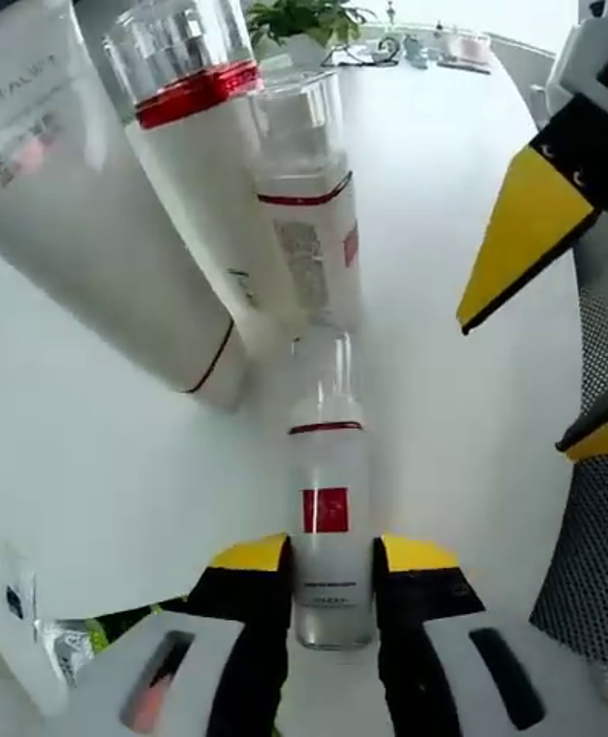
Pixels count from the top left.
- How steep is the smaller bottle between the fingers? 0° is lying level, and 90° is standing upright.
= 3 degrees.
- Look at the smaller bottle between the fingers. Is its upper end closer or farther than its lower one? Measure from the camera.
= Farther.
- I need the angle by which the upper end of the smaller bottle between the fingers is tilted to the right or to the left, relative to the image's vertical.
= 2 degrees left.
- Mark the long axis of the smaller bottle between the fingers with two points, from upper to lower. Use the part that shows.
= (325,325) and (335,649)
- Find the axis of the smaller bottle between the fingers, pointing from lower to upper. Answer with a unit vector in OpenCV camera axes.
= [0.01, -0.86, 0.52]
